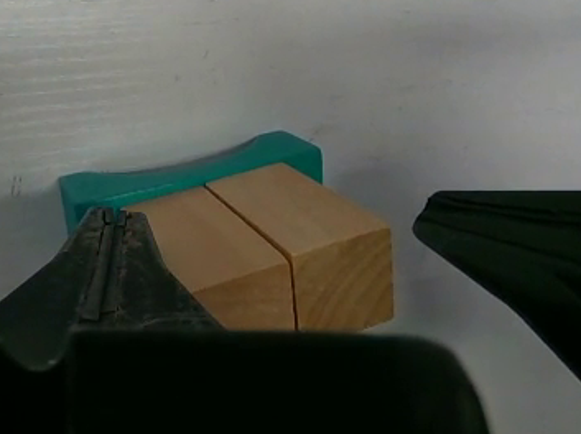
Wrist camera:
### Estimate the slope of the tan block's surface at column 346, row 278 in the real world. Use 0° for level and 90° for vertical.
1 degree.

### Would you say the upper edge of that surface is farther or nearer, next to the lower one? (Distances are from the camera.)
Nearer.

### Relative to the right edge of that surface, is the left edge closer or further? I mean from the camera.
Closer.

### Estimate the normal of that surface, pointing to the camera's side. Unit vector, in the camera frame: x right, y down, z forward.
(0.50, 0.33, -0.80)

